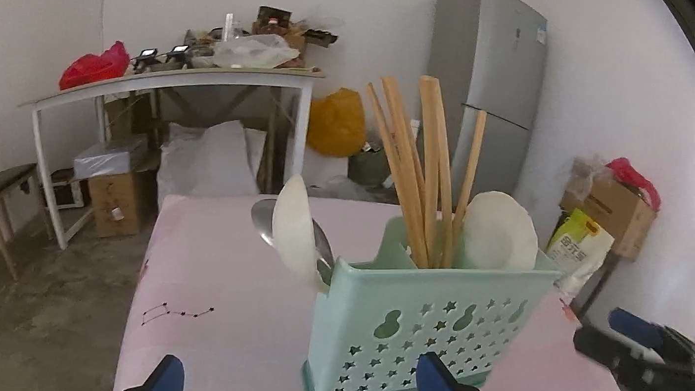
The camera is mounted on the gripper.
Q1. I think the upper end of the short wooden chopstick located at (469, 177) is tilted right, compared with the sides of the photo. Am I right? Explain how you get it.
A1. Ends: upper (483, 110); lower (451, 243)
Result: Yep

